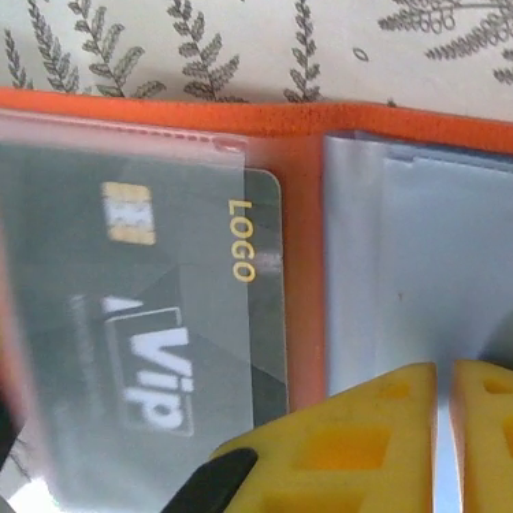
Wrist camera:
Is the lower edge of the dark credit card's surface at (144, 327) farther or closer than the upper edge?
farther
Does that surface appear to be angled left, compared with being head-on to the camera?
yes
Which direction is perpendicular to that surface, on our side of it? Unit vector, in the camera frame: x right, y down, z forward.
[-0.52, 0.37, -0.77]
